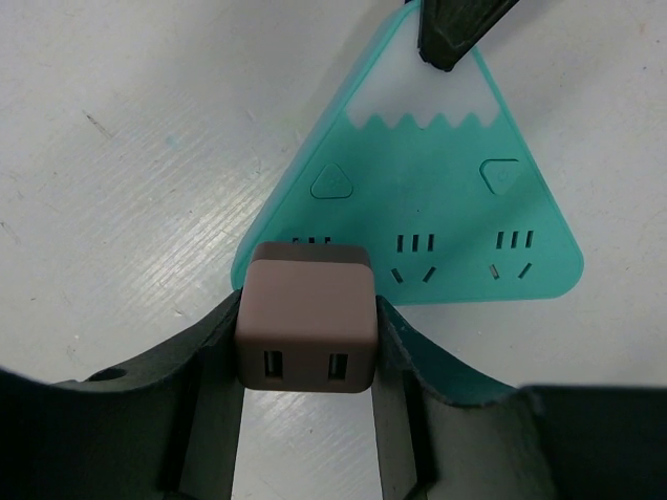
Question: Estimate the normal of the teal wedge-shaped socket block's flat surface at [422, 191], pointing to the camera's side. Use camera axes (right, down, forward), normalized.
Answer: [0.10, 0.31, -0.94]

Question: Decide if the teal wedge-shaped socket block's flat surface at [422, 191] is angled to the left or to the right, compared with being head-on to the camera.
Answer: To the right.

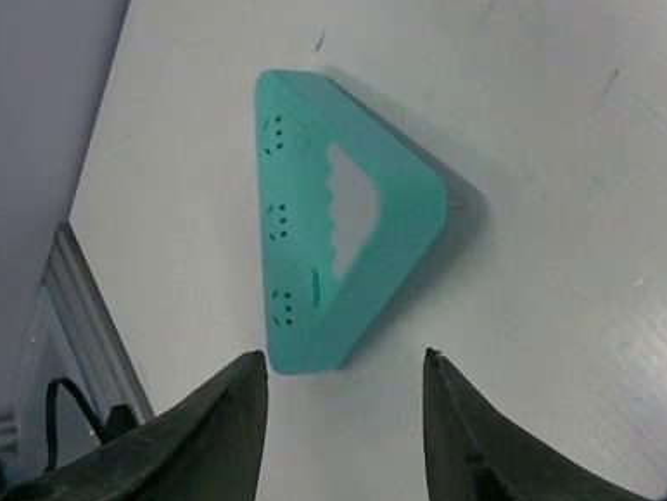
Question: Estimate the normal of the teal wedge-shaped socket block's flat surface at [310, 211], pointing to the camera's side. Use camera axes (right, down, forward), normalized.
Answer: [-0.87, 0.03, -0.49]

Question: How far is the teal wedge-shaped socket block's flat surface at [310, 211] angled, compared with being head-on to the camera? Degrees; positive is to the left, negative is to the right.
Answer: 62

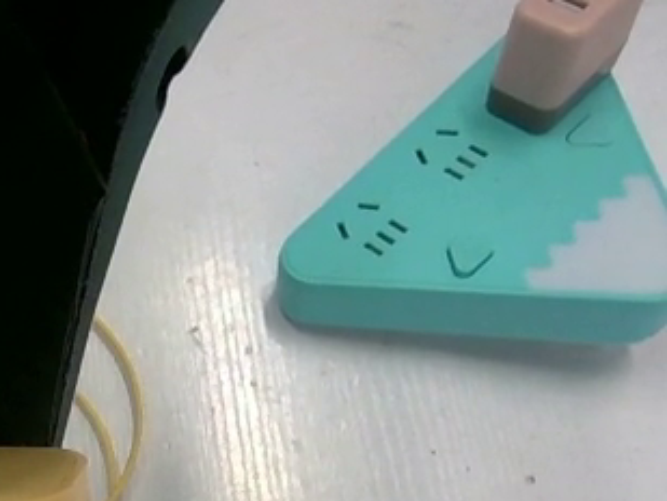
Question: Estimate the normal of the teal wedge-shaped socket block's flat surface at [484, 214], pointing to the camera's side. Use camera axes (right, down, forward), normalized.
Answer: [0.03, -0.55, -0.83]

